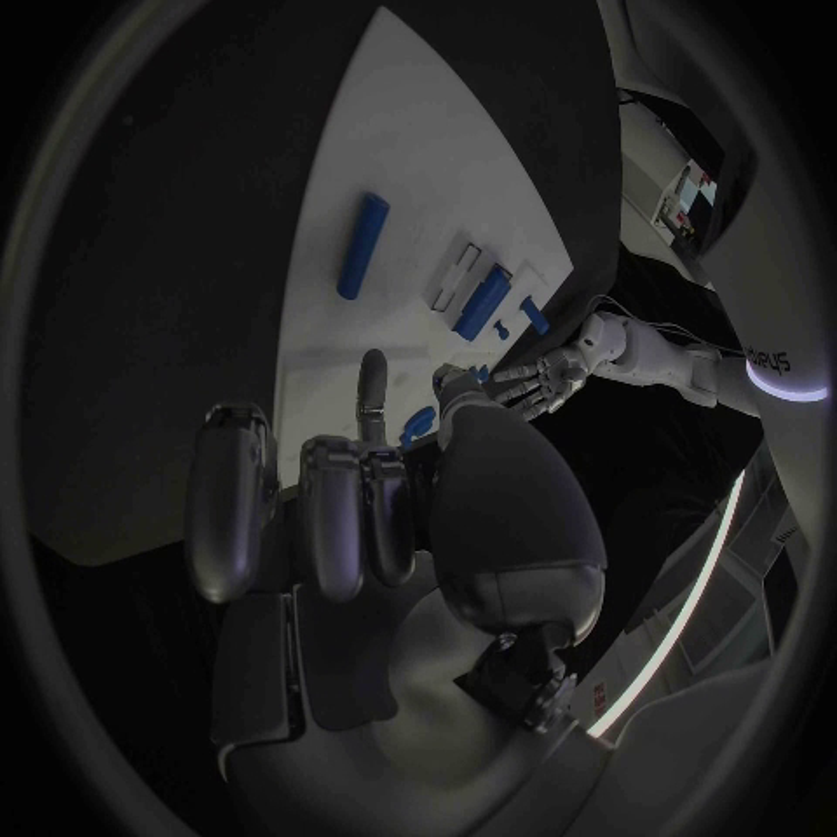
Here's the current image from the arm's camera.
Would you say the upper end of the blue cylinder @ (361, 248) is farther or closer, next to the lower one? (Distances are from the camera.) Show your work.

Ends: upper (379, 197); lower (345, 298)
Axis, lower to upper (right, down, forward): x=0.48, y=-0.65, z=-0.59
Result: Closer

